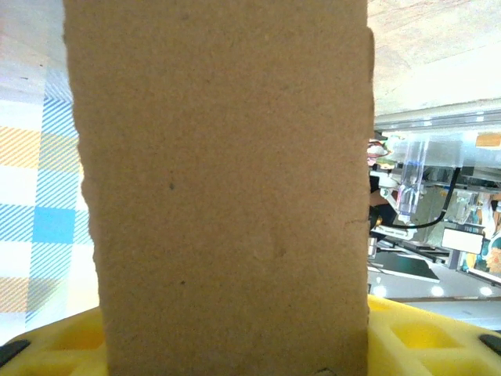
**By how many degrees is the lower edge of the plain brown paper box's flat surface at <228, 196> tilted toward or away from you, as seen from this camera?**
away by 6 degrees

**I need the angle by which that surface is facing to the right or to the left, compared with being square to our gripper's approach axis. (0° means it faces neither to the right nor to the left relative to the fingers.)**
right by 7 degrees

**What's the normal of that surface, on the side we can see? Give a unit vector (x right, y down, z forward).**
x=0.11, y=0.08, z=-0.99

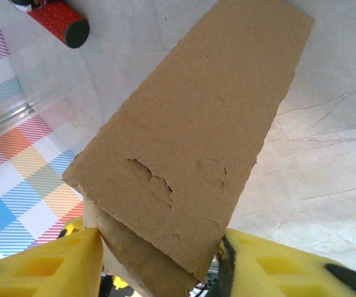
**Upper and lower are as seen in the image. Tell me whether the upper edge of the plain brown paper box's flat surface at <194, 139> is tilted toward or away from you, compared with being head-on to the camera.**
away

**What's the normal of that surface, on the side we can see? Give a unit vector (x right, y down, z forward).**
x=0.30, y=-0.35, z=-0.89

